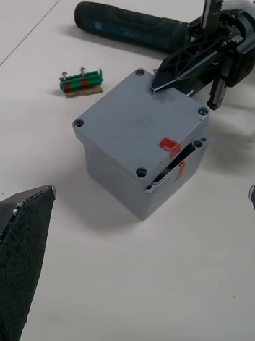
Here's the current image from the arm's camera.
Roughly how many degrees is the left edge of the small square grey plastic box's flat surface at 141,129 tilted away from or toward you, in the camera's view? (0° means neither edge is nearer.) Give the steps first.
Normal (right, down, forward): x=-0.04, y=-0.50, z=-0.87
Result: 0°

